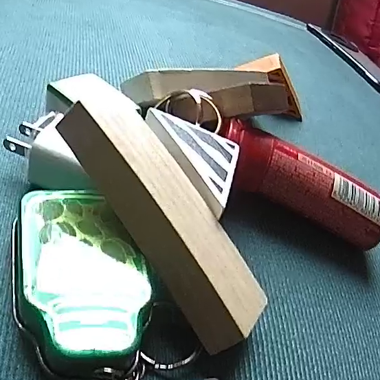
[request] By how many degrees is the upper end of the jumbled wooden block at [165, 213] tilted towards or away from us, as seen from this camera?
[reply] 7 degrees away from us.
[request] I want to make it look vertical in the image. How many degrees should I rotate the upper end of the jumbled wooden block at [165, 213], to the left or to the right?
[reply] Turn it 35 degrees to the right.
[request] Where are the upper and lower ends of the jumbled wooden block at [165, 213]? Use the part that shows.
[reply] [75, 96] and [245, 337]
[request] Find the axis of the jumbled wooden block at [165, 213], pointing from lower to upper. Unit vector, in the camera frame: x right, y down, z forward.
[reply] [-0.59, -0.80, 0.11]
